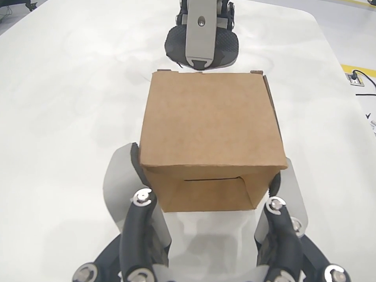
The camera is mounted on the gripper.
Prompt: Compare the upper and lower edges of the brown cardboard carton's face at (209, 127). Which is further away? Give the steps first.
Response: Normal (right, down, forward): [-0.06, -0.62, -0.78]
Result: the upper edge

